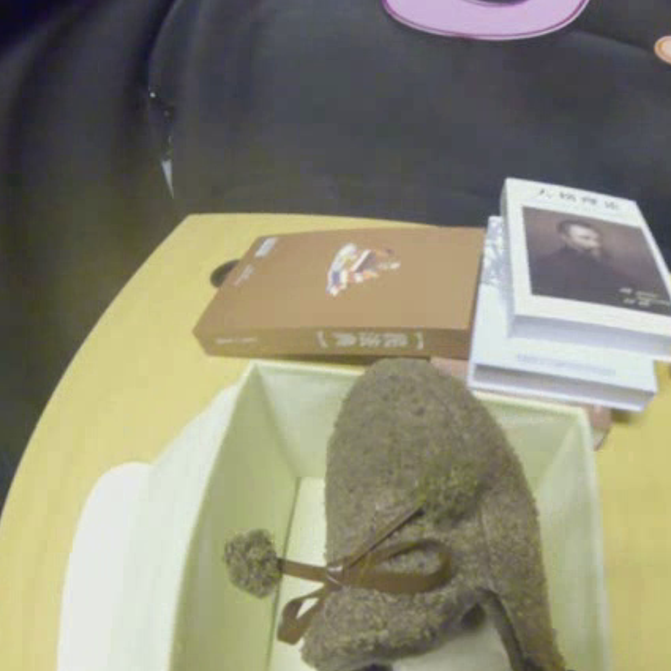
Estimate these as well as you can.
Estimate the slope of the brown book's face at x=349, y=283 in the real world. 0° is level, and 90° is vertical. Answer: 8°
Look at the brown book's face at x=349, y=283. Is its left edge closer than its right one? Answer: no
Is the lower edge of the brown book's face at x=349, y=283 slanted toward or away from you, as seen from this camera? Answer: toward
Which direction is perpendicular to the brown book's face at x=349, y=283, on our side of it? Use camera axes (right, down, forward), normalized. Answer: (-0.20, -0.71, -0.68)
